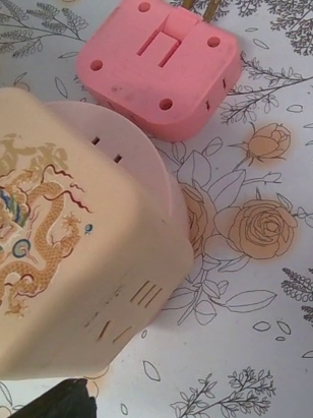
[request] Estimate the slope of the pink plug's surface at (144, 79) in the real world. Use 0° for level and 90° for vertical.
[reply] 0 degrees
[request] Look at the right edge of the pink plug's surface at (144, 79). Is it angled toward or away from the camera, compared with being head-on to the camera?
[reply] toward
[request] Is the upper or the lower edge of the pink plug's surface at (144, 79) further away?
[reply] the upper edge
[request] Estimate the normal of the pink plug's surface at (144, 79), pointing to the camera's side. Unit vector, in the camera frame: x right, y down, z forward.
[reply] x=-0.29, y=-0.34, z=-0.90
